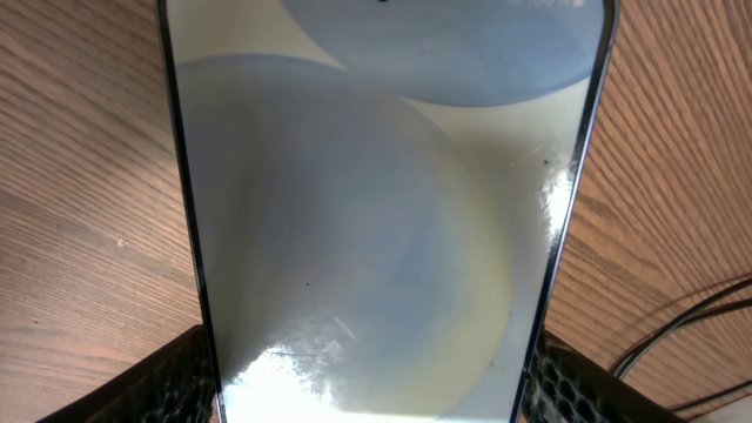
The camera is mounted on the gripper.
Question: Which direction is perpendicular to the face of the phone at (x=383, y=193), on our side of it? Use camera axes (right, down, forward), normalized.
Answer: x=-0.02, y=0.36, z=-0.93

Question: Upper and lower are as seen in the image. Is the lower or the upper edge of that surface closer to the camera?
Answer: The upper edge.

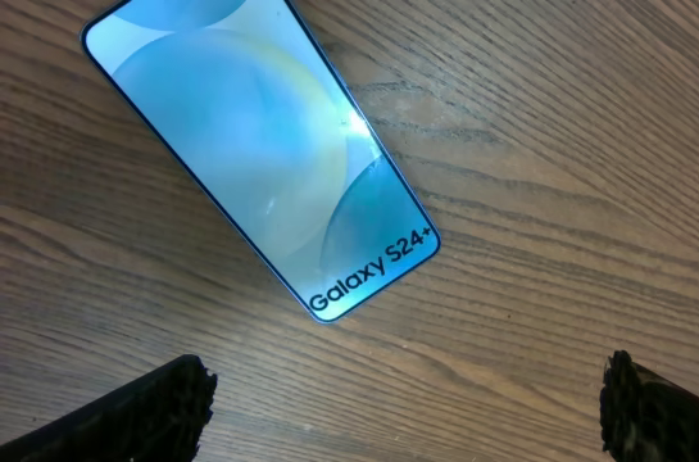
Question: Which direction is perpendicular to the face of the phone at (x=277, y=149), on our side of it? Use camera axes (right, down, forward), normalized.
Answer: x=0.06, y=0.32, z=-0.95

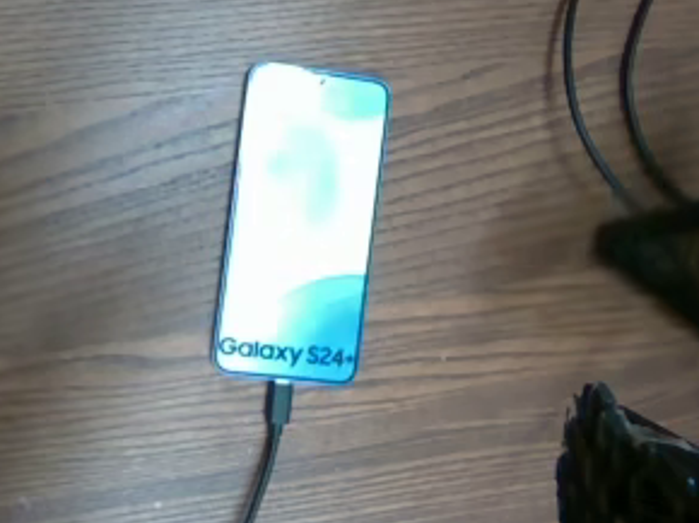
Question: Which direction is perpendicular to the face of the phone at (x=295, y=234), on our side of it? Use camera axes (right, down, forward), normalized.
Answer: x=0.31, y=0.09, z=-0.95

